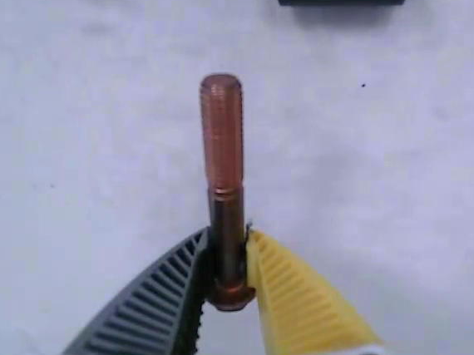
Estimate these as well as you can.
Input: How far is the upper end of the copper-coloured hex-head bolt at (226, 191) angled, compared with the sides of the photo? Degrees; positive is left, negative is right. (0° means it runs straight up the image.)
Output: 4
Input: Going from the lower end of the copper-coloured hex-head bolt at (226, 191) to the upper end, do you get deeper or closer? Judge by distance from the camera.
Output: Closer
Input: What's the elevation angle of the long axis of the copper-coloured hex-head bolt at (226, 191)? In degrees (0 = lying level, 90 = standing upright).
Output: 6 degrees
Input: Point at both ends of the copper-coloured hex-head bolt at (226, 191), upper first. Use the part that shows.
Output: (217, 74) and (234, 310)
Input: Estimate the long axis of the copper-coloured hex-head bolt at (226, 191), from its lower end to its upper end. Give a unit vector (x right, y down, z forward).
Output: (-0.04, -0.86, -0.51)
